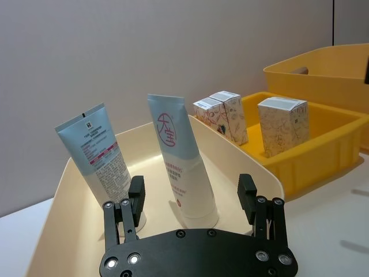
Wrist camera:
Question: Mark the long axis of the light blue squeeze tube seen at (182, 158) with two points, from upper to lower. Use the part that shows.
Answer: (160, 91) and (204, 229)

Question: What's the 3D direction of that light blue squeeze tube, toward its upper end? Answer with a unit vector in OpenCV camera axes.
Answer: [-0.28, -0.91, -0.29]

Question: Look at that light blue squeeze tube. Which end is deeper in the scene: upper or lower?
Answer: Lower.

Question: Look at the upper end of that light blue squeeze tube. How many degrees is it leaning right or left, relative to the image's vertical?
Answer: Left by 18°.

